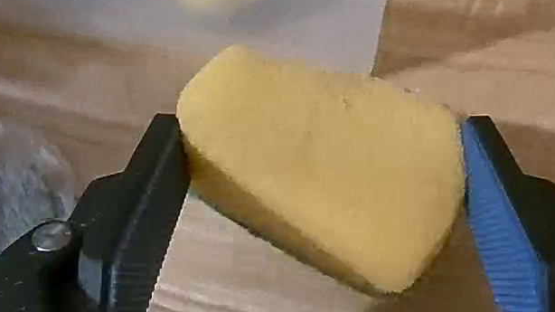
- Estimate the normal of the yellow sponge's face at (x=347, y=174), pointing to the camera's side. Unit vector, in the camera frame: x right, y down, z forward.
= (0.03, -0.19, -0.98)
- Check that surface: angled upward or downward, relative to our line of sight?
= up
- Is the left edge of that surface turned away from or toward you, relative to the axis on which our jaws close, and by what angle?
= 5° toward
